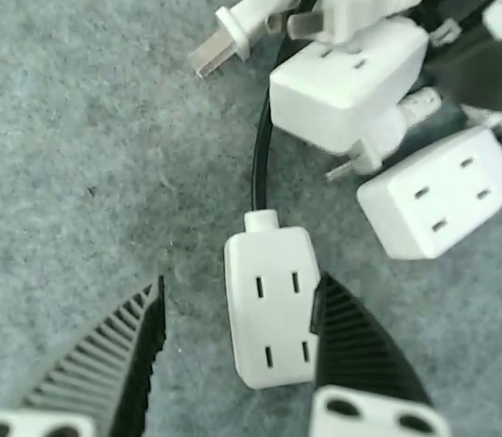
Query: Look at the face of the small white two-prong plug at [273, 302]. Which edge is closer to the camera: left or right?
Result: left
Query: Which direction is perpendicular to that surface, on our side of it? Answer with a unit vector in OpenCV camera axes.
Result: x=0.16, y=-0.15, z=-0.98
